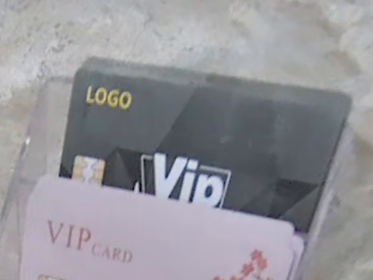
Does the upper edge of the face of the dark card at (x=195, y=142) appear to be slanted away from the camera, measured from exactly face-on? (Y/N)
Y
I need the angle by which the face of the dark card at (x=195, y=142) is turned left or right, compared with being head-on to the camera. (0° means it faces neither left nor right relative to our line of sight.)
left by 8 degrees
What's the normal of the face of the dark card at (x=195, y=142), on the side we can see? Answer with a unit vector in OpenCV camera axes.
(-0.14, -0.19, -0.97)
